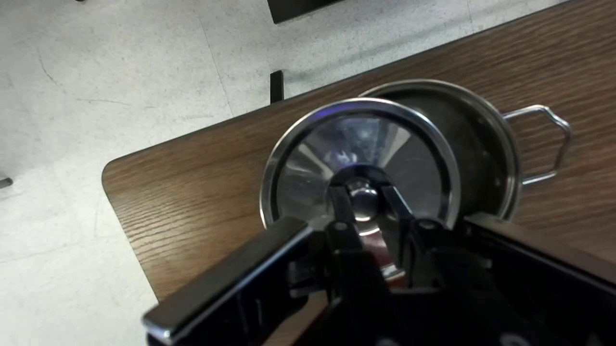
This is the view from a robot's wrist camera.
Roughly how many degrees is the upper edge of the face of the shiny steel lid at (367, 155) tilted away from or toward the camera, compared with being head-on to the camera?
11 degrees toward

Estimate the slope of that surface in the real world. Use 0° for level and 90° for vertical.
3 degrees

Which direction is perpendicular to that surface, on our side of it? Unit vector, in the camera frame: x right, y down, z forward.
(-0.13, 0.24, -0.96)

